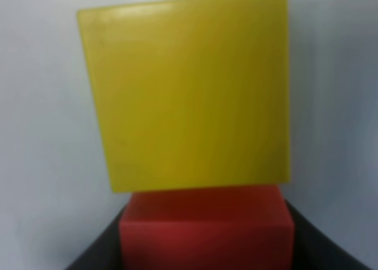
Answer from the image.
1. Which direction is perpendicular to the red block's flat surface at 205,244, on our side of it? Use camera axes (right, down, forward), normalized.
(-0.05, 0.35, -0.94)
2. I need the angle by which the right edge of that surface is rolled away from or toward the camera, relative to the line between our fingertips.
5 degrees toward
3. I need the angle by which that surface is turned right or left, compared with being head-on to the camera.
1 degree left
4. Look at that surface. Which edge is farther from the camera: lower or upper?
lower
